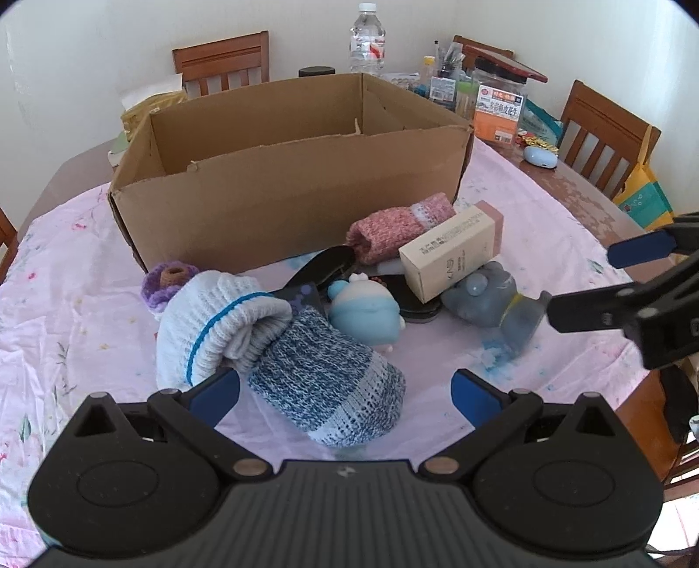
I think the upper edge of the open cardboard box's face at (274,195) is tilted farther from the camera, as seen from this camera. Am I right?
No.
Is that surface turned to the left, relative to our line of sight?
No.
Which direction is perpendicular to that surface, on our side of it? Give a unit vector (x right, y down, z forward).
[0.37, 0.72, -0.59]
